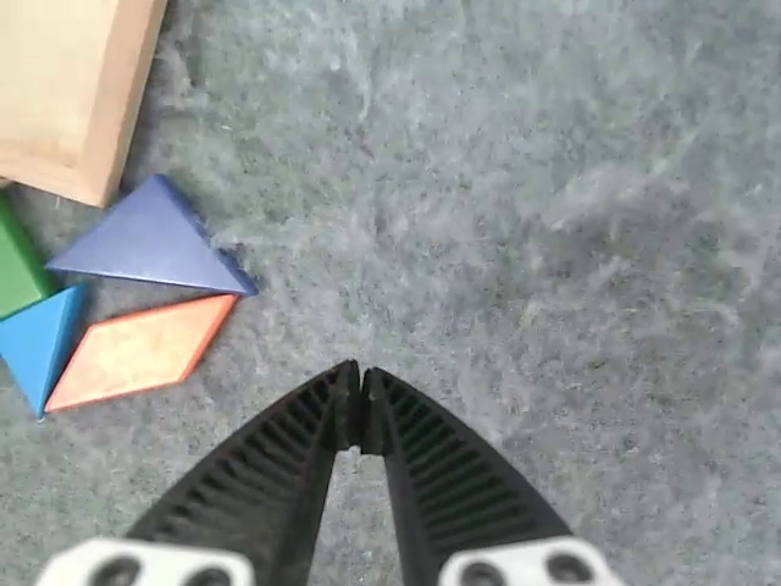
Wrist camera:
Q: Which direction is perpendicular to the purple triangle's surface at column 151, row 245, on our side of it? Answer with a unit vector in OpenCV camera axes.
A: [0.06, 0.19, -0.98]
